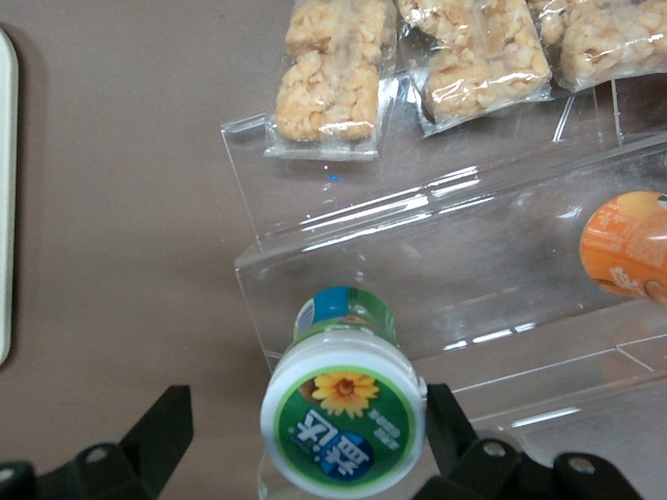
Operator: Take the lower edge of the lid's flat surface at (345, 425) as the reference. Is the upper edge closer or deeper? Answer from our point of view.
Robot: closer
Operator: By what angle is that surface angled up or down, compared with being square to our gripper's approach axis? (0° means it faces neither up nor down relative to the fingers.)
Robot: 2 deg down
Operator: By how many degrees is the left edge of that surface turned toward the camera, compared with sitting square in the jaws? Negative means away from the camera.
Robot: -1
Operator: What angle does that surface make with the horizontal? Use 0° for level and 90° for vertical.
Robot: 0 deg
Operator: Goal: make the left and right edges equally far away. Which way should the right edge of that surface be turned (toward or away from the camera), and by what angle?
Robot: turn it 1 deg away from the camera
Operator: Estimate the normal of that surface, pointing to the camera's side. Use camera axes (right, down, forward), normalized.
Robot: x=-0.04, y=0.16, z=-0.99
